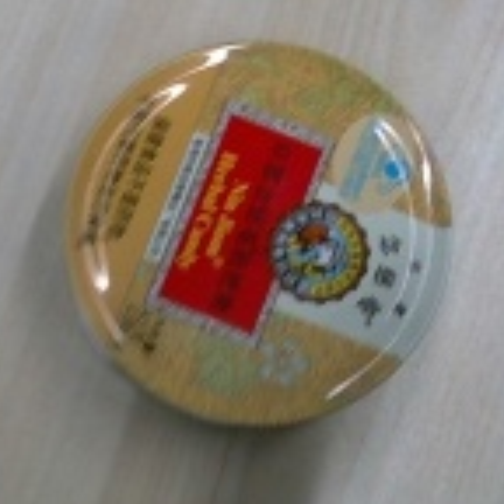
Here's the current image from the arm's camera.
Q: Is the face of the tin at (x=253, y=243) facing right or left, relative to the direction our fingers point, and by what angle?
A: Right by 1 degree.
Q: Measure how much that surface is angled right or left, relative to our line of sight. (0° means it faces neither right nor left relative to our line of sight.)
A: Right by 6 degrees.
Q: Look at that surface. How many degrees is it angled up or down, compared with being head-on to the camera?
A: Up by 10 degrees.
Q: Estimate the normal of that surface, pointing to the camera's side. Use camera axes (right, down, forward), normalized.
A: x=0.10, y=-0.16, z=-0.98
